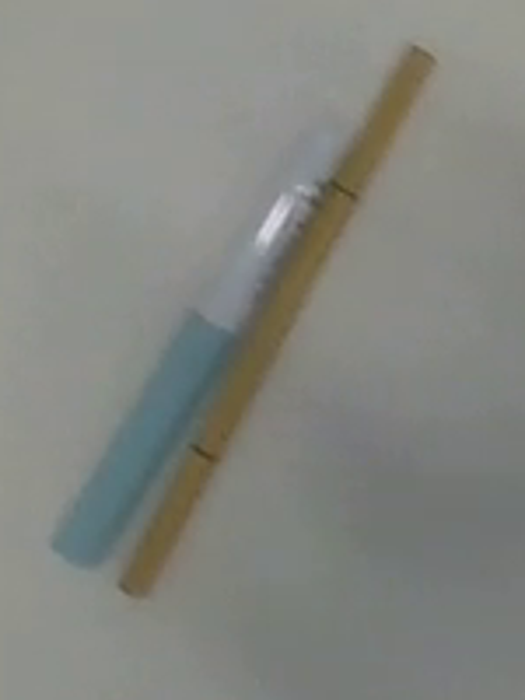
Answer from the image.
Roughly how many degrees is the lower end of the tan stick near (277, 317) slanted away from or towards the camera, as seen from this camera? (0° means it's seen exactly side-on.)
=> 3° away.
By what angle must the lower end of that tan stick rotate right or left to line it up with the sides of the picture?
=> Turn it 28° right.
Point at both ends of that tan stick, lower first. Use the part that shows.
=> (130, 594) and (421, 48)
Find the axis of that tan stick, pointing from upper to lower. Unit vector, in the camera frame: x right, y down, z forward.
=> (-0.47, 0.88, 0.08)
